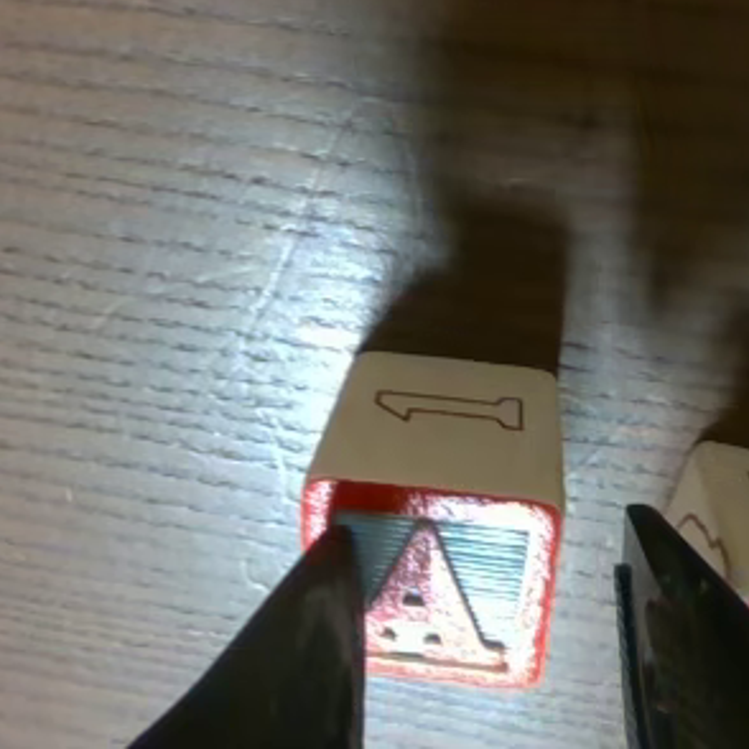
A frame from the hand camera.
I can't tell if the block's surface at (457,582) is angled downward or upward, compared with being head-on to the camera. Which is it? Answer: down
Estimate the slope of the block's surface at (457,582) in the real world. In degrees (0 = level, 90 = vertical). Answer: 4 deg
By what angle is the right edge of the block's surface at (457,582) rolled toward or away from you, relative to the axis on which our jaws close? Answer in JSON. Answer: {"direction": "toward", "degrees": 3}
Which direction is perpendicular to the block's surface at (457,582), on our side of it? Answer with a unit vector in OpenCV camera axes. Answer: (-0.15, 0.43, -0.89)
